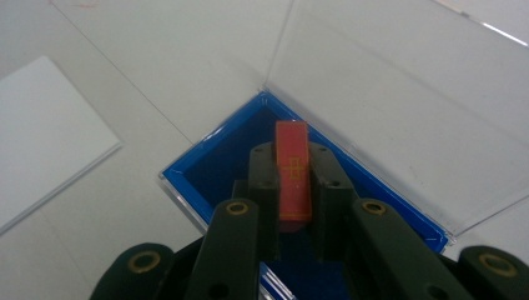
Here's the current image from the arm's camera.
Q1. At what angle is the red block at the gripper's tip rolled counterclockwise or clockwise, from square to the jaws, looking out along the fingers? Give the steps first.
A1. Ends: upper (289, 121); lower (297, 231)
Axis, lower to upper (right, down, forward): x=-0.02, y=-0.92, z=0.40
Fingers: x=-0.01, y=-0.31, z=0.95
Result: Counterclockwise by 2°

